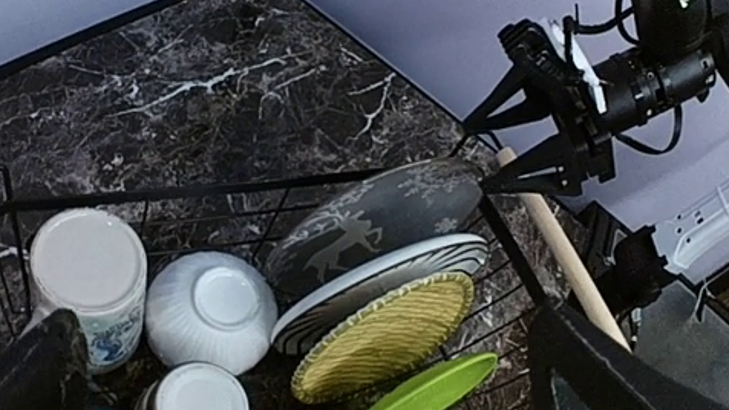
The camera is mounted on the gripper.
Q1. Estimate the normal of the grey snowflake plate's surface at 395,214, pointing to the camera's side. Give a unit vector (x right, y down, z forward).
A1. x=0.26, y=0.60, z=-0.76

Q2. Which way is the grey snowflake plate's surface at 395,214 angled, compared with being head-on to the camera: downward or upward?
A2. downward

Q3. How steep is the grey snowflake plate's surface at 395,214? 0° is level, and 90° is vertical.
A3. 69°

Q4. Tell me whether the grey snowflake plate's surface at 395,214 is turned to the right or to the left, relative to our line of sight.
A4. to the right

